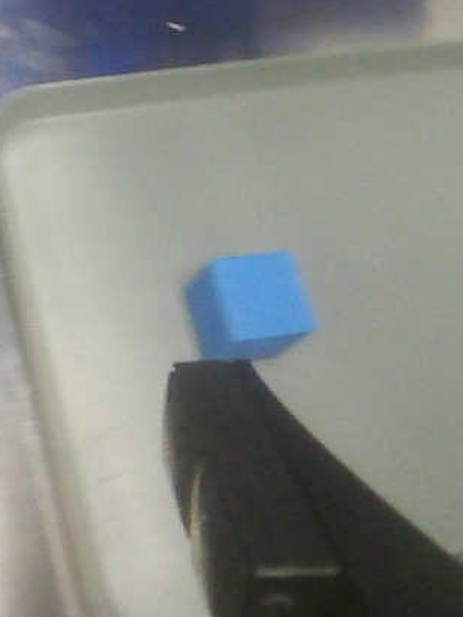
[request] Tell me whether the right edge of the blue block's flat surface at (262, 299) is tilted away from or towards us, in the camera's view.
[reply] away from us
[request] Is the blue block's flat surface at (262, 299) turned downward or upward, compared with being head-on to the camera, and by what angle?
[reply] upward by 22°
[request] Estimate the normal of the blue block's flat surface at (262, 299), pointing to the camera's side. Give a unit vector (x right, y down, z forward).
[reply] x=0.33, y=-0.34, z=-0.88
